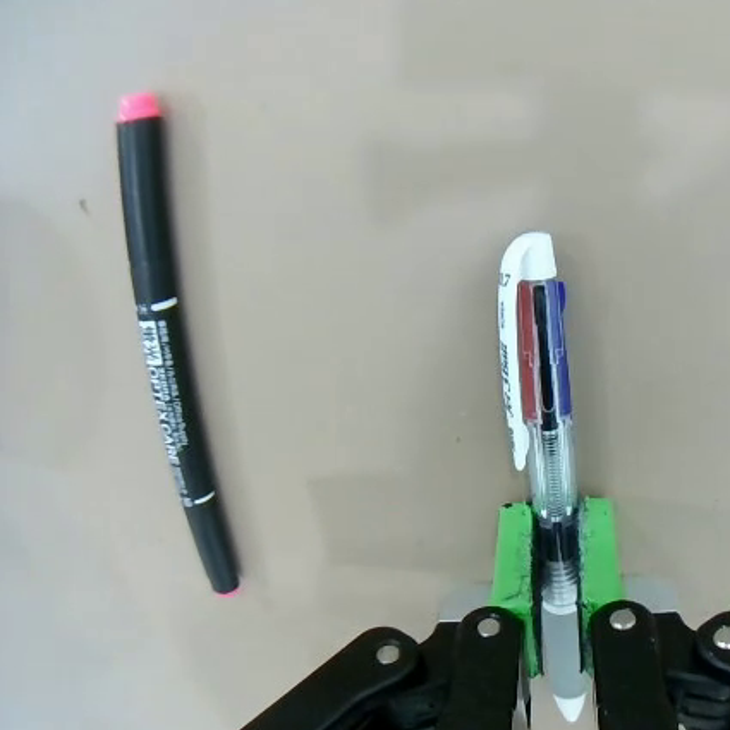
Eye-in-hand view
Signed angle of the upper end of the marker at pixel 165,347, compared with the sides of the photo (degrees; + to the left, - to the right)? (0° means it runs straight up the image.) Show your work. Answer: Ends: upper 139,94; lower 230,594
Result: 10
